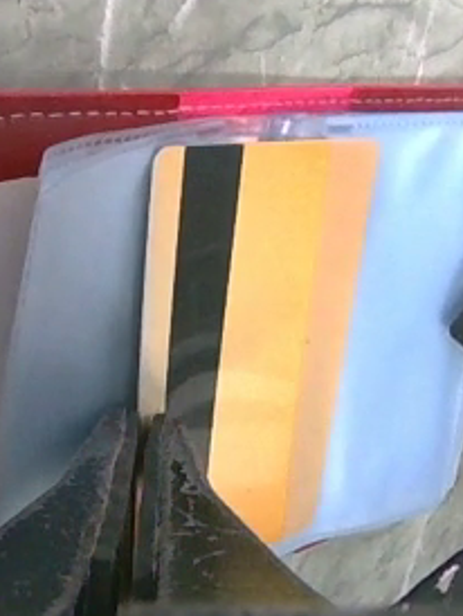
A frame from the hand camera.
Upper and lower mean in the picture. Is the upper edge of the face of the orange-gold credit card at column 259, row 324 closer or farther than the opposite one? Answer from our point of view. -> closer
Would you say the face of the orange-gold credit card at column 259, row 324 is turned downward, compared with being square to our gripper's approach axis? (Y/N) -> N
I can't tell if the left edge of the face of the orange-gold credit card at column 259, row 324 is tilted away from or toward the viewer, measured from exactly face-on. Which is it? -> toward
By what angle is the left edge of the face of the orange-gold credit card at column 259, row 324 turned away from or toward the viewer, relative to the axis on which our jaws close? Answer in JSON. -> {"direction": "toward", "degrees": 38}
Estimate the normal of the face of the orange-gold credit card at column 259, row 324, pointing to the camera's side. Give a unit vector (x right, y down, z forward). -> (0.64, 0.32, -0.70)
